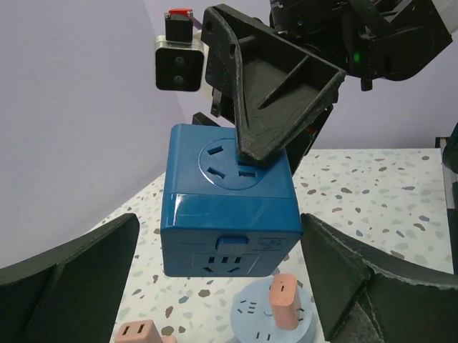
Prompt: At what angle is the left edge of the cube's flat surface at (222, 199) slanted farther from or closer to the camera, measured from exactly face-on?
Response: Closer by 8 degrees

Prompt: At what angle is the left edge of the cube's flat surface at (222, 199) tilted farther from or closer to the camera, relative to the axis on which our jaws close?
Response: Closer by 8 degrees

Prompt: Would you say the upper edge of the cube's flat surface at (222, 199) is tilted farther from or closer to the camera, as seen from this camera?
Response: Farther

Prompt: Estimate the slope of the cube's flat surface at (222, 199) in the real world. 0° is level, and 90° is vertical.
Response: 35 degrees

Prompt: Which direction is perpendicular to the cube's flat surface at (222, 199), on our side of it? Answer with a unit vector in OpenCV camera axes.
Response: (0.15, -0.59, -0.79)

